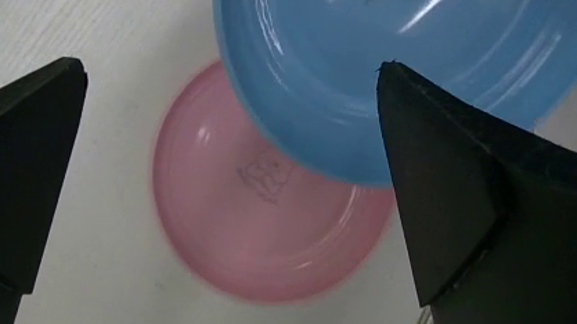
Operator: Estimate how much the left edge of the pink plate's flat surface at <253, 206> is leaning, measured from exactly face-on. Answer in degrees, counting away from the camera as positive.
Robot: -9
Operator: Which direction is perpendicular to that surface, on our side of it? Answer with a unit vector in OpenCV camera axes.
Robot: (0.21, 0.06, -0.98)
